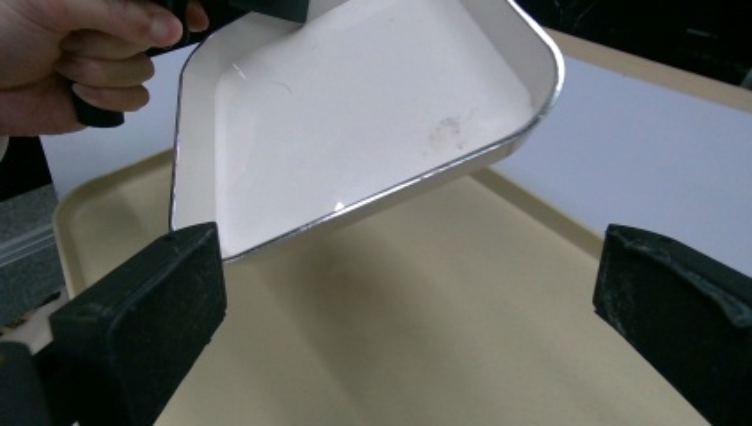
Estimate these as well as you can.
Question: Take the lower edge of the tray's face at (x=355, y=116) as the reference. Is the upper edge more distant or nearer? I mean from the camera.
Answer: more distant

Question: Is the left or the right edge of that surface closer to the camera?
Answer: the right edge

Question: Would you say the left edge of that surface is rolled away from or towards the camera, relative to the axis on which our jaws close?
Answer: away from the camera

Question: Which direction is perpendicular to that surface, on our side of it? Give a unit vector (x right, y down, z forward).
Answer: (-0.36, -0.49, -0.79)

